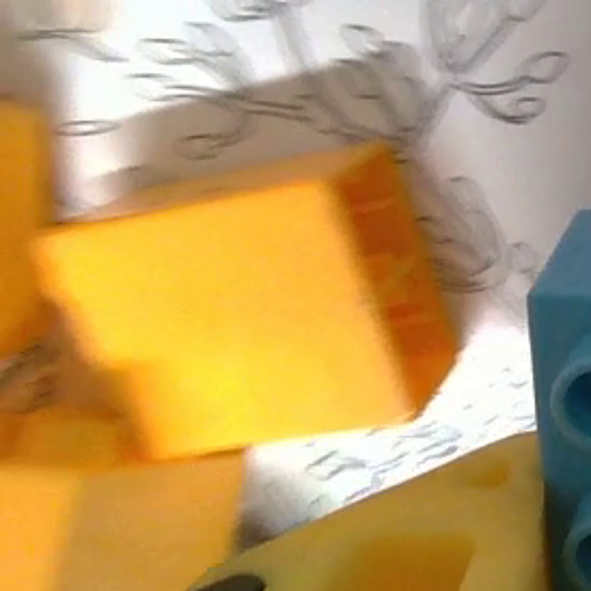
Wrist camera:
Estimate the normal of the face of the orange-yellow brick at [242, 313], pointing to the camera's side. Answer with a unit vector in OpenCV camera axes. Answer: (-0.50, 0.42, -0.76)
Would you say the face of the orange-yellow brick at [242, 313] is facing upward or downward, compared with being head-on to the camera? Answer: downward
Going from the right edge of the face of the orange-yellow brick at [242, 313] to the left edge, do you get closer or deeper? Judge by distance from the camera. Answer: deeper
